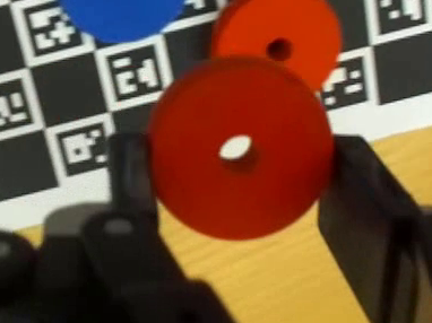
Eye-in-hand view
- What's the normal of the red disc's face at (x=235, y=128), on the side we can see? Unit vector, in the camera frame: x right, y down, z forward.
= [0.15, 0.27, -0.95]
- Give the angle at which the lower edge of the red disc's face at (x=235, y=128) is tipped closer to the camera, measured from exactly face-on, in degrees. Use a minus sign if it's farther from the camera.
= -14
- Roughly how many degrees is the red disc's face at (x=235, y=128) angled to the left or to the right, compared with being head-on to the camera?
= To the right by 10°
